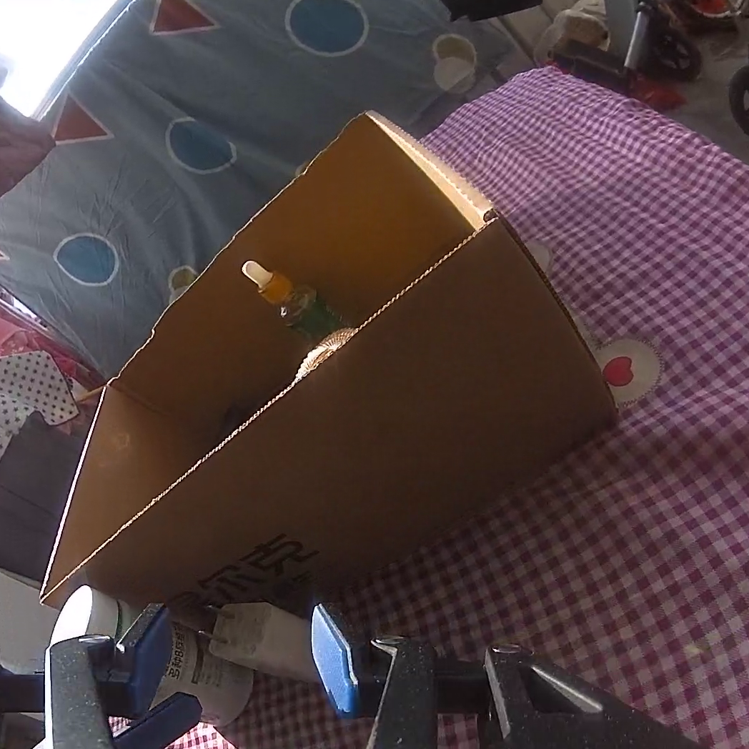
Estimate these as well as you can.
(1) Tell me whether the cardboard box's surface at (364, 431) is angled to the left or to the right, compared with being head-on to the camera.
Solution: Right
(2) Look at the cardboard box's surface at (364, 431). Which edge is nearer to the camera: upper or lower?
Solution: Upper
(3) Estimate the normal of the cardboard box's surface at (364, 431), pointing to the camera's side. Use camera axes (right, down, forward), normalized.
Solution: [0.16, 0.60, -0.78]
